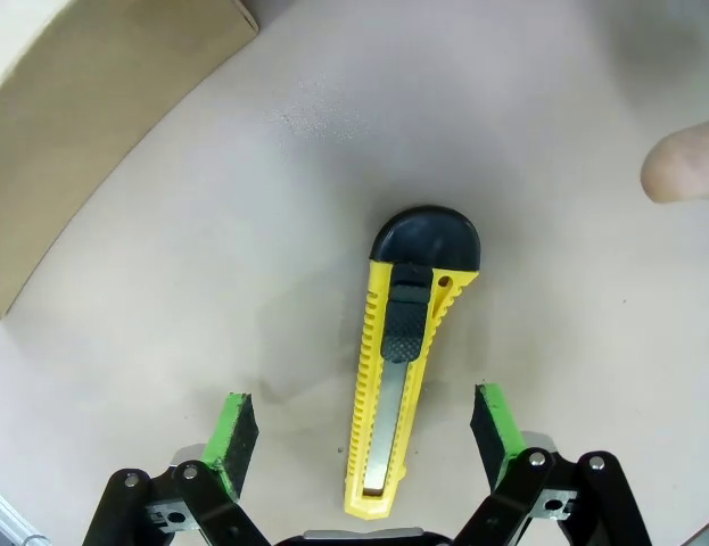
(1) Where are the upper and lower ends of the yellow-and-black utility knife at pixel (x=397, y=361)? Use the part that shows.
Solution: (x=429, y=204) and (x=359, y=516)
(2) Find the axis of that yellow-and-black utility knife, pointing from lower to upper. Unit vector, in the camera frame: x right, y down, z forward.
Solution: (0.14, -0.93, -0.34)
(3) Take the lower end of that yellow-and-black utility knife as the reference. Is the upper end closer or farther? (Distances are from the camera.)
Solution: closer
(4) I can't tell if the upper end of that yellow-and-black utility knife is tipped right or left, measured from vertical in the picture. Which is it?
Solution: right
